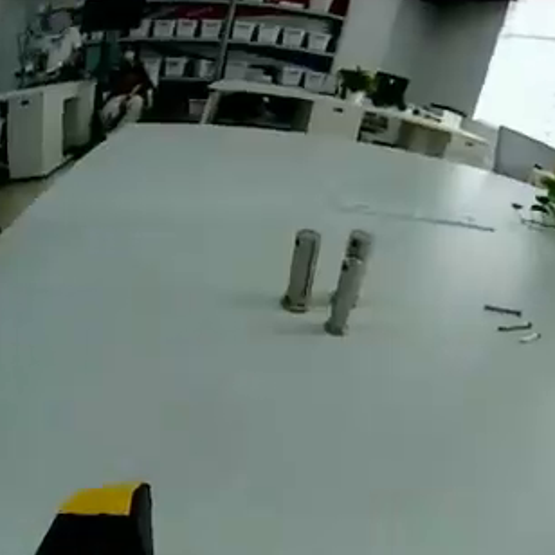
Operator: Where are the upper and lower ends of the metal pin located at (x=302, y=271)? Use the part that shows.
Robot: (x=310, y=229) and (x=295, y=312)
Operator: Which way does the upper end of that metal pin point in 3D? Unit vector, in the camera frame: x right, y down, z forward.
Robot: (0.12, -0.86, -0.49)
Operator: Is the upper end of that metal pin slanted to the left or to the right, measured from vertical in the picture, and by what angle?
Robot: 10 degrees to the right
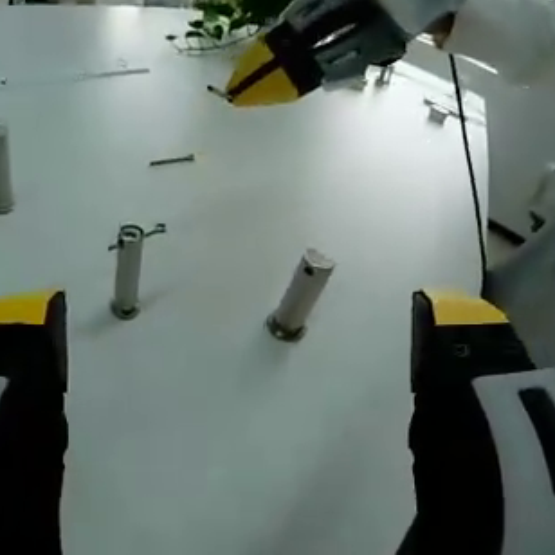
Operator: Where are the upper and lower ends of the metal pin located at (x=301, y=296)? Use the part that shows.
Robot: (x=322, y=252) and (x=278, y=339)
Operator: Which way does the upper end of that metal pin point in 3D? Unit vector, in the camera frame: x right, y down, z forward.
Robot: (0.27, -0.68, -0.68)
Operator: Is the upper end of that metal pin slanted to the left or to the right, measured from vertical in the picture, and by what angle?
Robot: 27 degrees to the right
